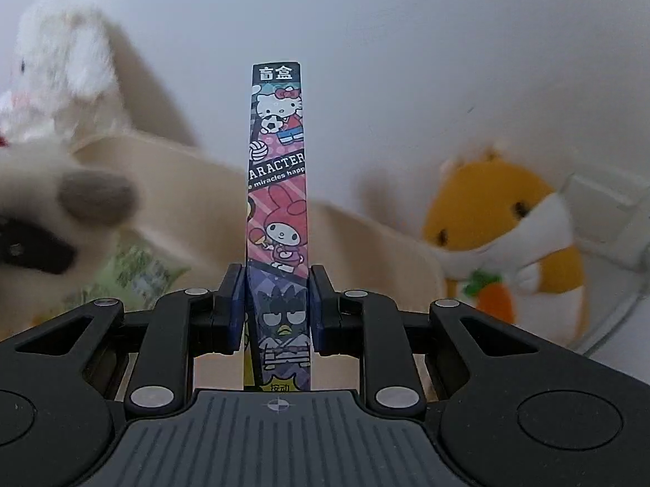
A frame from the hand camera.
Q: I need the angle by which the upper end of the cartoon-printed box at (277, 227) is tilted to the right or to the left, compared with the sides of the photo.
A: 1 deg to the left
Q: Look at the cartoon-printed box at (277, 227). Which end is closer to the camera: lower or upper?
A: the lower end
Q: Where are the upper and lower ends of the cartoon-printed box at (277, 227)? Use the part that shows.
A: (274, 62) and (281, 391)
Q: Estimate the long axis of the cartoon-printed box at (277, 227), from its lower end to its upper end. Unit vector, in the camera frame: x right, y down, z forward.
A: [-0.06, -0.97, 0.24]
